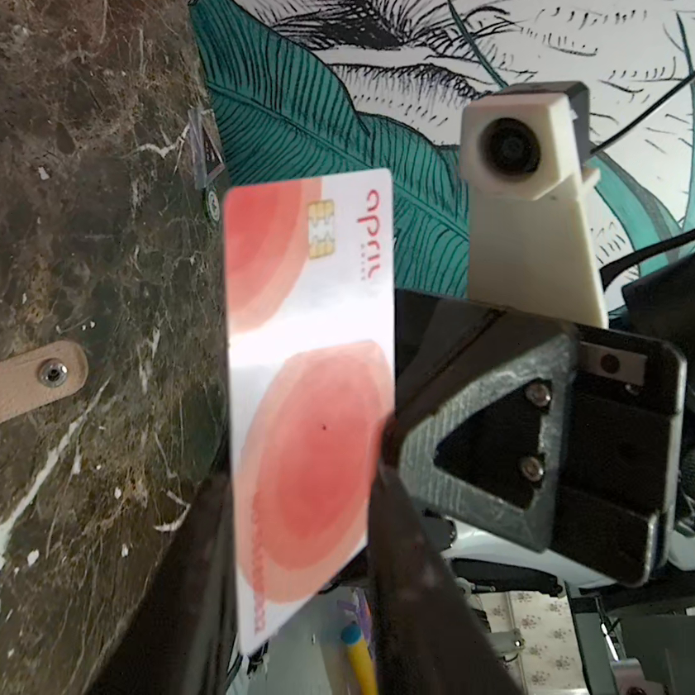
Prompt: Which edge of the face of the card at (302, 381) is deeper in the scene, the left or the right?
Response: The right edge

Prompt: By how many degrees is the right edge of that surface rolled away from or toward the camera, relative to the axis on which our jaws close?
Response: Away from the camera by 37 degrees

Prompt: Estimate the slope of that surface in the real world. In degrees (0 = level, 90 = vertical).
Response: 45 degrees

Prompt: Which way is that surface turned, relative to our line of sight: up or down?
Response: Down

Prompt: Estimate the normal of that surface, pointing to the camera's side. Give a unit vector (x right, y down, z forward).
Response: (0.67, 0.27, -0.69)

